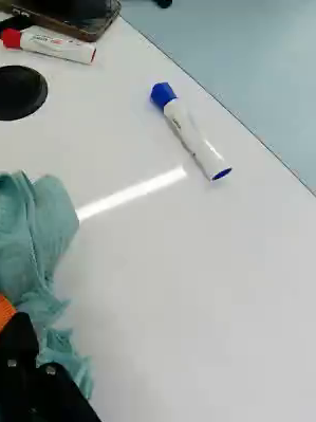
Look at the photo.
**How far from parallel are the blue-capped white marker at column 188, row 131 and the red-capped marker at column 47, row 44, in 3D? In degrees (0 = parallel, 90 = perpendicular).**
47 deg.

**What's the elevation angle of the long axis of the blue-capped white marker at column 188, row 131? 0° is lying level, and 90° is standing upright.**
1 deg.

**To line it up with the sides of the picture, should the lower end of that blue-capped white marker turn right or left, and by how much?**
Turn it left by 36 deg.

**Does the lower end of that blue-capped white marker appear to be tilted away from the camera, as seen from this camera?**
No.

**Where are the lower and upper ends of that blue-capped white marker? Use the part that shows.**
column 221, row 177 and column 155, row 85

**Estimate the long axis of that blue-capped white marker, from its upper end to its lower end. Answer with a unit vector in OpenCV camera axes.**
x=0.45, y=0.85, z=-0.26

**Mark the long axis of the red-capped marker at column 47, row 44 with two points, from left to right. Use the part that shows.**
column 0, row 35 and column 95, row 54

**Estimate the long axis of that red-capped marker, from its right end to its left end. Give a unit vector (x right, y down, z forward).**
x=-0.89, y=-0.40, z=-0.21

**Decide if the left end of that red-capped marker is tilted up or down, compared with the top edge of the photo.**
Up.

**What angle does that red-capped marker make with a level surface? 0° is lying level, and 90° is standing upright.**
1 deg.

